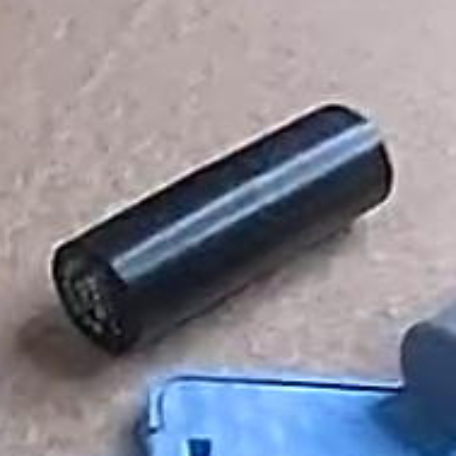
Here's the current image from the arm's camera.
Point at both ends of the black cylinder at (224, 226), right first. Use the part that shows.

(381, 134) and (67, 322)

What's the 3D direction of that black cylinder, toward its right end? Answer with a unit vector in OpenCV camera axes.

(0.70, -0.44, 0.57)

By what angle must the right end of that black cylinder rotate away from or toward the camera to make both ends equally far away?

turn it 35 degrees toward the camera

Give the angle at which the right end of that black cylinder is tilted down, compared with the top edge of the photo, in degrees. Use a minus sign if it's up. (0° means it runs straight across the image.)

-31

